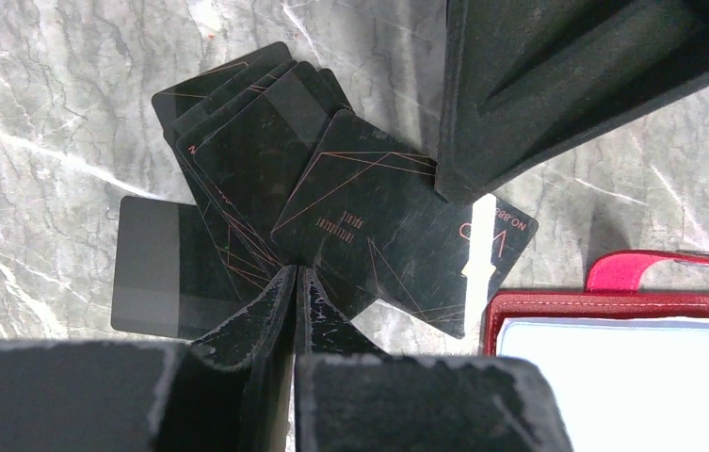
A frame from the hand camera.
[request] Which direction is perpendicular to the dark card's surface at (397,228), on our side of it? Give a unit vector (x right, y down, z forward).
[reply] x=0.10, y=0.11, z=-0.99
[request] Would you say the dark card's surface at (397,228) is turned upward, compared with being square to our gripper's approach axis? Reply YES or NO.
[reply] YES
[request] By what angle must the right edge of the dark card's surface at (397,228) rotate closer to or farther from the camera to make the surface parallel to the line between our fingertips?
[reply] turn it closer to the camera by 1°
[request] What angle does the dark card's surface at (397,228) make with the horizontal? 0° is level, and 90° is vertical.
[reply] 2°
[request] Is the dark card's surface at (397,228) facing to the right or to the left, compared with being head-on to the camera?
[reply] to the right
